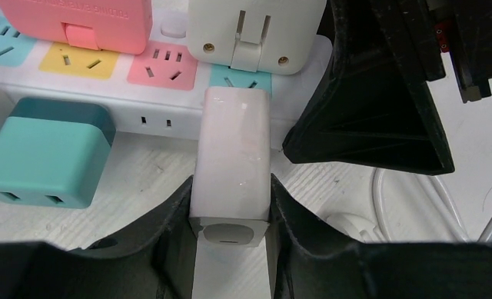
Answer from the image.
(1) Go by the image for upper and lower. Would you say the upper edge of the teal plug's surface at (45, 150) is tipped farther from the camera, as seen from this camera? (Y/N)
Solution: Y
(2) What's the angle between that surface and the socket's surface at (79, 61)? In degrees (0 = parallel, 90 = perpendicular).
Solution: 5°
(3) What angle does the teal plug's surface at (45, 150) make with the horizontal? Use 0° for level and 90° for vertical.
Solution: 19°
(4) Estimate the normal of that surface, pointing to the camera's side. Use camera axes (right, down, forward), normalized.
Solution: (0.18, -0.44, -0.88)
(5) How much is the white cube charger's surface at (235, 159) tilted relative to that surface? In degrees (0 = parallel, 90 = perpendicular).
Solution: 9°
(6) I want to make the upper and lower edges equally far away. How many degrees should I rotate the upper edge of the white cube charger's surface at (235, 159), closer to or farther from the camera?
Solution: turn it 21° closer to the camera
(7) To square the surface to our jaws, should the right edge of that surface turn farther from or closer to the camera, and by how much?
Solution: turn it 2° closer to the camera
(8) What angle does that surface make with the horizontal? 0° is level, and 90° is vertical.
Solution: 17°
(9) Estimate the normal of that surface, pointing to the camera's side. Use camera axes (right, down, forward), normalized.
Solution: (0.04, -0.40, -0.92)
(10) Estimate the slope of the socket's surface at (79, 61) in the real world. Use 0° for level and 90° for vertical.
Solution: 14°
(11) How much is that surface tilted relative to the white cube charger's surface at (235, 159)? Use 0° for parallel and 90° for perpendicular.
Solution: 9°
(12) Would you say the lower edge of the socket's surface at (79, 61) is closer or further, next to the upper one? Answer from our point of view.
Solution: closer
